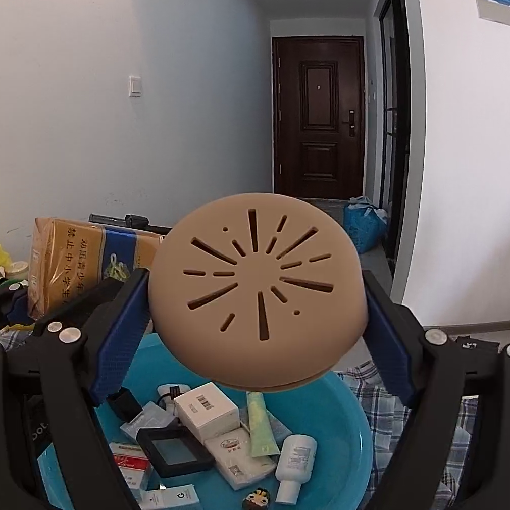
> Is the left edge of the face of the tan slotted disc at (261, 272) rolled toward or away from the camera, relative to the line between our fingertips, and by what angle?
away by 7 degrees
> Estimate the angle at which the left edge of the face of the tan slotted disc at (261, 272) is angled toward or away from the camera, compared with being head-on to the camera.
away by 6 degrees
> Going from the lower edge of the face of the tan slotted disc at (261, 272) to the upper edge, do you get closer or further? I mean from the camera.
further
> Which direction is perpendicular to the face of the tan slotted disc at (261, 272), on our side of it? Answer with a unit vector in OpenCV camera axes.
(-0.10, -0.57, -0.82)
